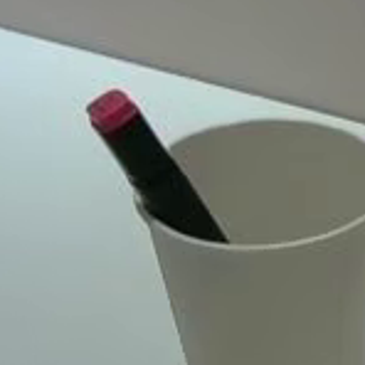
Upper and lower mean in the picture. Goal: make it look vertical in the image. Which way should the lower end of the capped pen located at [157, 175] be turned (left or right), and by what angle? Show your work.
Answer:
Ends: lower [212, 251]; upper [99, 96]
Result: turn it 36° left
